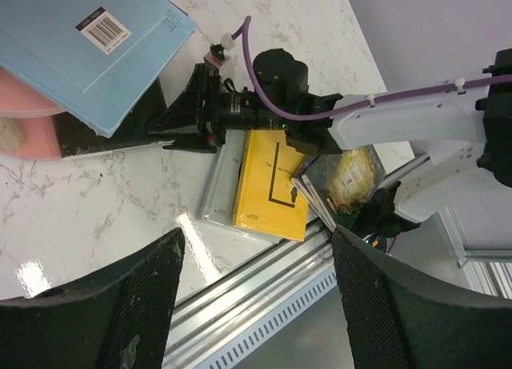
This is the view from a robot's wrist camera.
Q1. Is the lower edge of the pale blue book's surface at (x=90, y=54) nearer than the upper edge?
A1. yes

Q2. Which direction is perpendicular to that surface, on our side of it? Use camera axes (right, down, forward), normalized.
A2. (0.44, -0.17, -0.88)

